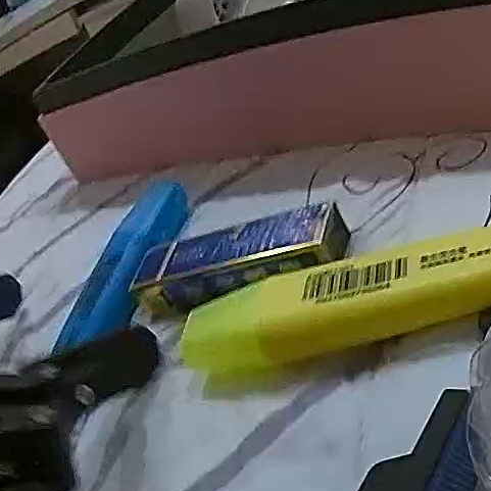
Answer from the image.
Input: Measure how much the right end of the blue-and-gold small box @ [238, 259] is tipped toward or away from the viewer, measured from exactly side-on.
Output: toward the viewer by 33 degrees
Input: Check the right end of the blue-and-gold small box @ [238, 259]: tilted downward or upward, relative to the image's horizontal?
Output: upward
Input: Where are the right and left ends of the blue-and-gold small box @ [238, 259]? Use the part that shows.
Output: [346, 226] and [131, 293]
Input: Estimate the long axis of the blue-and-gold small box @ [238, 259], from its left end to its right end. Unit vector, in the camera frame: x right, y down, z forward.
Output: x=0.82, y=-0.24, z=-0.52
